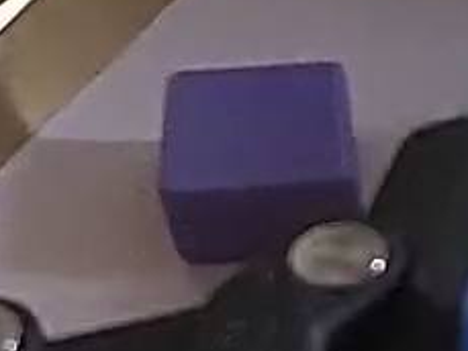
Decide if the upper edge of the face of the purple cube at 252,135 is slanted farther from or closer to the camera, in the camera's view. Farther
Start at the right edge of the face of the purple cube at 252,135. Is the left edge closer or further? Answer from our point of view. Further
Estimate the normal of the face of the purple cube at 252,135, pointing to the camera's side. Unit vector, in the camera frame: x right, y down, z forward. [-0.16, -0.72, -0.68]
